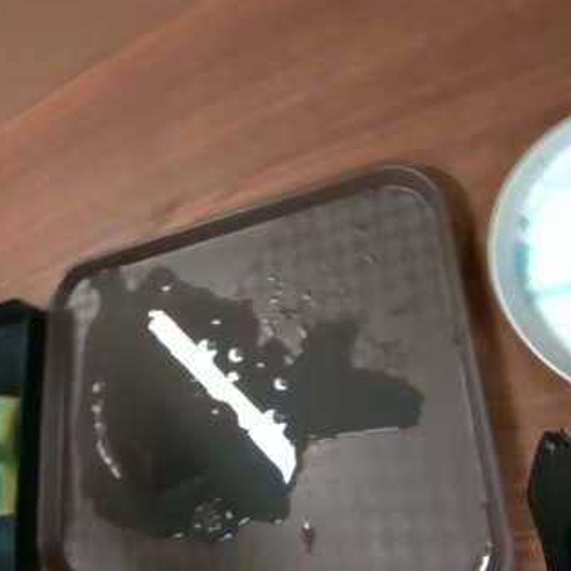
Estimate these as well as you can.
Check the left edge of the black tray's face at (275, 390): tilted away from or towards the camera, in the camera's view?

Away.

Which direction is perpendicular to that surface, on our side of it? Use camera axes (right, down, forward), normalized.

(-0.48, -0.21, -0.85)

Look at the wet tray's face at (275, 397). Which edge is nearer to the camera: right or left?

Right.

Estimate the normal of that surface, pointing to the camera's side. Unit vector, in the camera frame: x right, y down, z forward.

(-0.49, -0.21, -0.85)

